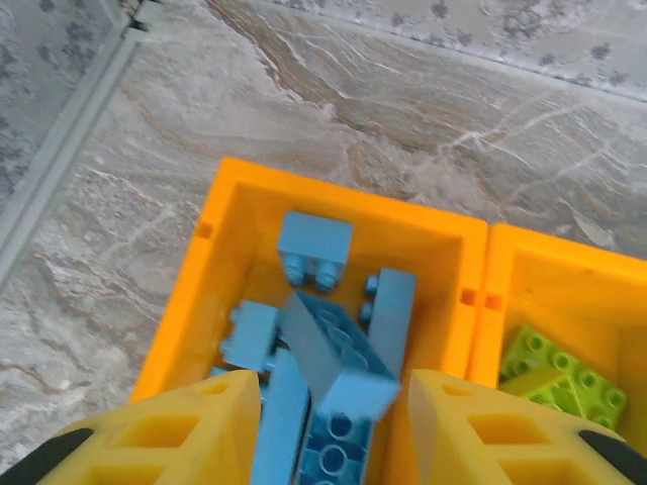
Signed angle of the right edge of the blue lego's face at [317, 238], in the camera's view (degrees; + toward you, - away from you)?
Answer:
0
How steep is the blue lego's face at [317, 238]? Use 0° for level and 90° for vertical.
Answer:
1°
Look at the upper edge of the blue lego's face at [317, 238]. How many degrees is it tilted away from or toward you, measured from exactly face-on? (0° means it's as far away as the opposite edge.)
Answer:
18° away
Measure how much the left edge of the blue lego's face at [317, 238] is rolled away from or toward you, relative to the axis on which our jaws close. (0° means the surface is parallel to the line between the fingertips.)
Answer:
3° toward
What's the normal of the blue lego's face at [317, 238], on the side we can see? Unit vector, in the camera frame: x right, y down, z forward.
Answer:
[0.02, -0.31, -0.95]
